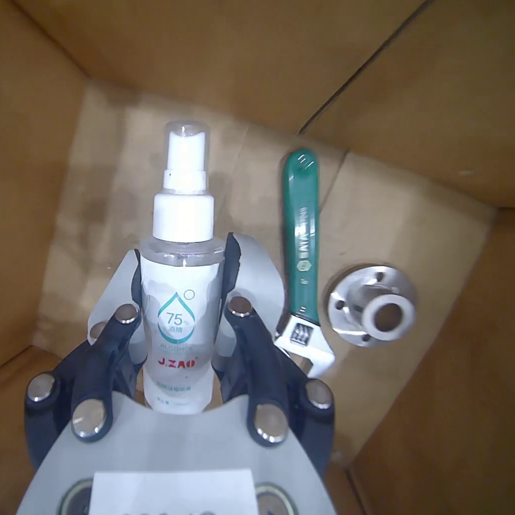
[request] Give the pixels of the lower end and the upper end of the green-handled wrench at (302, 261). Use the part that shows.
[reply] (303, 375) and (297, 150)
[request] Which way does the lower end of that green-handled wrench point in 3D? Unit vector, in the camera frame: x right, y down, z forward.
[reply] [0.06, 0.98, 0.20]
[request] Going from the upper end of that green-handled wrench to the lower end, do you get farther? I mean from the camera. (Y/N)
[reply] Y
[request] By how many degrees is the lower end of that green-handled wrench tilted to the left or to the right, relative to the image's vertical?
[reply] right by 2°
